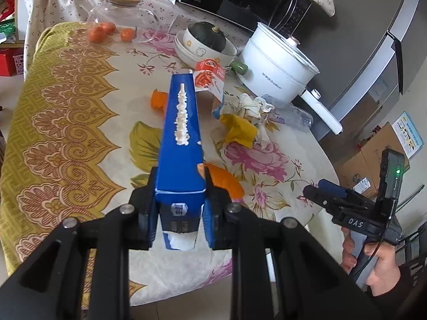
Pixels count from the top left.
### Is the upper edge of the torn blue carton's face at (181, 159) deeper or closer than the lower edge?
Deeper

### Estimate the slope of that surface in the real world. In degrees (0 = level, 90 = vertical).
22°

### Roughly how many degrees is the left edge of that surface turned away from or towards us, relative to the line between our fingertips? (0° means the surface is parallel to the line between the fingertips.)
0°

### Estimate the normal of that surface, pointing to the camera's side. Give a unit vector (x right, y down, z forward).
(0.14, -0.62, -0.77)

